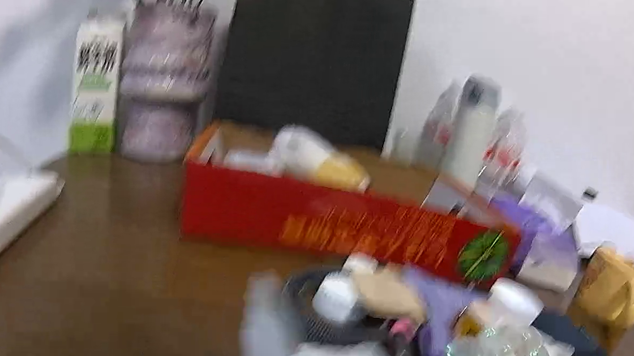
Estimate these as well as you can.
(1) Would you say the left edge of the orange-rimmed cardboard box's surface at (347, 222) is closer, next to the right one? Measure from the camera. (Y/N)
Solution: Y
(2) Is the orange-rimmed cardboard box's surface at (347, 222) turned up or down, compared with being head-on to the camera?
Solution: down
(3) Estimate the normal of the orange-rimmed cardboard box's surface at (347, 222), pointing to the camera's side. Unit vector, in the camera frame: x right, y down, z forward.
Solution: (0.12, 0.33, -0.94)
